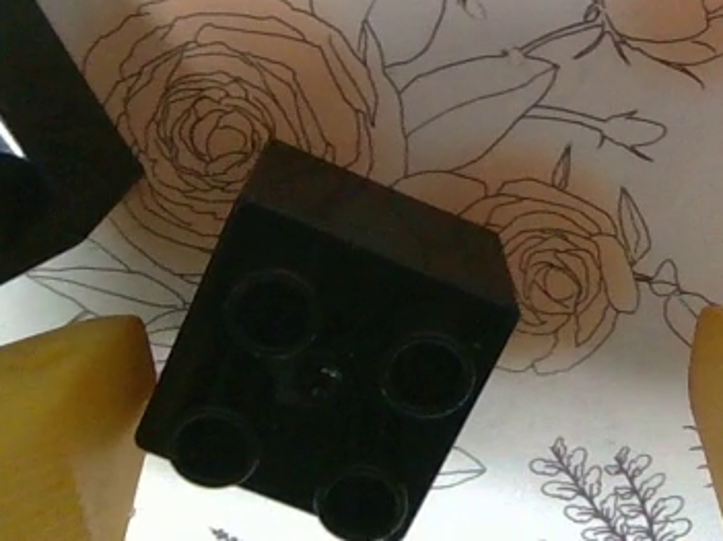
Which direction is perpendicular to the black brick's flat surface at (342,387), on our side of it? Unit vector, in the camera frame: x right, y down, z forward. (-0.06, 0.41, -0.91)
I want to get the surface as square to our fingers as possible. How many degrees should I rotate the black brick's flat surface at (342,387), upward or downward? turn it down by 16°
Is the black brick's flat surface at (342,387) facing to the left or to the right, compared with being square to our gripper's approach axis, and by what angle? 0°
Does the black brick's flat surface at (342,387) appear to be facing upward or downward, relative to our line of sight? down
